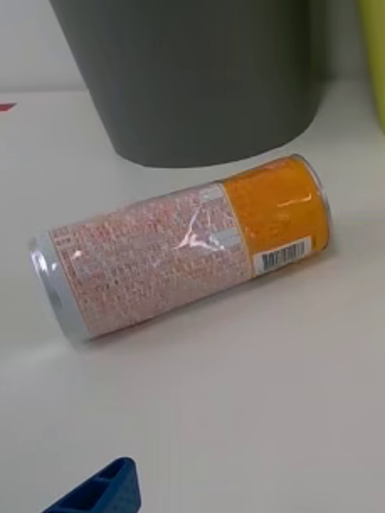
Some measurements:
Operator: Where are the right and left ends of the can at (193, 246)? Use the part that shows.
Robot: (324, 195) and (50, 303)
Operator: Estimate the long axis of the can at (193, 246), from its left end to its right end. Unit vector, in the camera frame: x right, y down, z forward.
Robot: x=0.91, y=-0.38, z=0.14
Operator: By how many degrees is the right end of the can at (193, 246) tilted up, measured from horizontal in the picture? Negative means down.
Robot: 21
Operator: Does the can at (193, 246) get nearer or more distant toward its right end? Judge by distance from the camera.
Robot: More distant.
